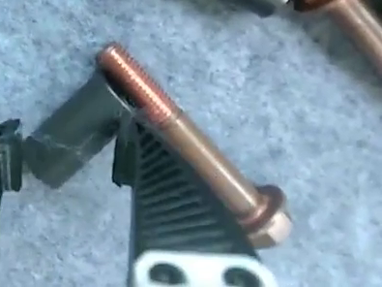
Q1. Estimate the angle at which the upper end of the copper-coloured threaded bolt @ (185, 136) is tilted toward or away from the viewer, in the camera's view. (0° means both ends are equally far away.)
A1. 18° toward the viewer

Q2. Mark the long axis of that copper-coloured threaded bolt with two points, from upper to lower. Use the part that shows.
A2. (102, 50) and (283, 239)

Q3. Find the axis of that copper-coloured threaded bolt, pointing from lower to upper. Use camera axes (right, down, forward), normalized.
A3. x=-0.65, y=-0.69, z=-0.30

